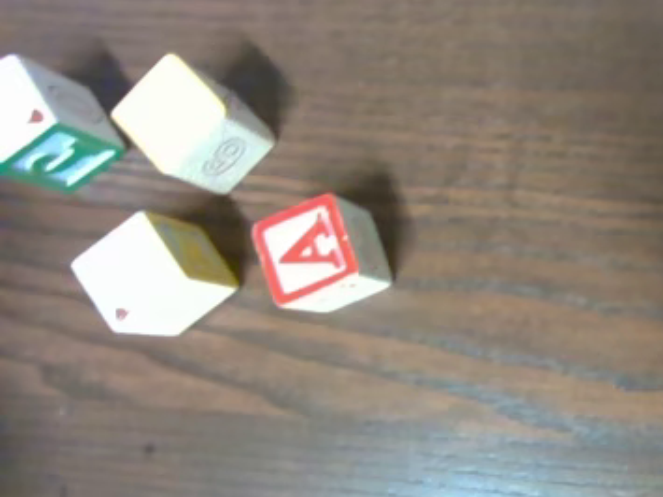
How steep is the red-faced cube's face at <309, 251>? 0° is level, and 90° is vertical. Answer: 0°
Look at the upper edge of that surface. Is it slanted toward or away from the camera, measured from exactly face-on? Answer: Away from the camera
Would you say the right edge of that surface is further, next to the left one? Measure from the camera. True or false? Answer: False
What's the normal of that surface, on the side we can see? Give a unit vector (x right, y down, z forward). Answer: (-0.45, -0.16, -0.88)
